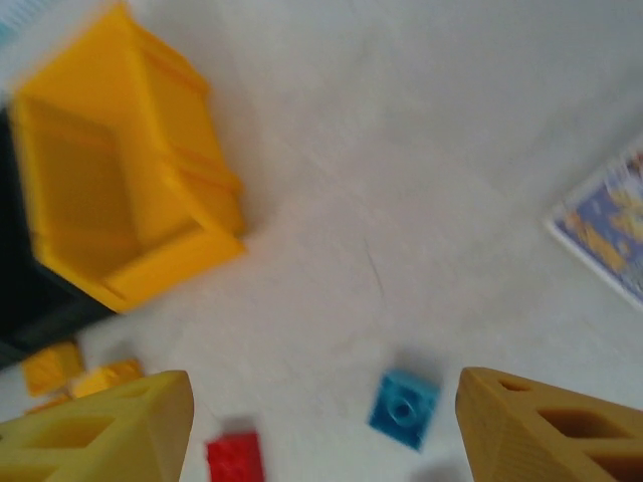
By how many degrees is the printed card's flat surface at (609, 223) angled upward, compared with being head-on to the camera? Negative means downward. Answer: 7
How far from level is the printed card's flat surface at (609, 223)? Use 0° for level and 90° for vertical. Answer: 1°
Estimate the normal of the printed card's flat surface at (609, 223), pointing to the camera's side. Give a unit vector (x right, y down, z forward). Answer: [-0.41, -0.09, -0.91]
